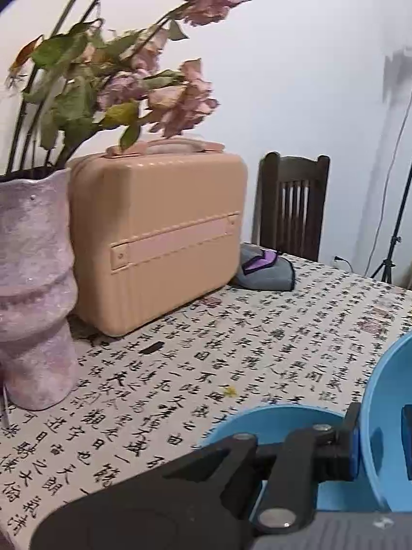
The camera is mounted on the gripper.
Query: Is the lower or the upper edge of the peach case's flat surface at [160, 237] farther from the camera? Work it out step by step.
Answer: Normal (right, down, forward): x=0.74, y=0.27, z=-0.62
Result: lower
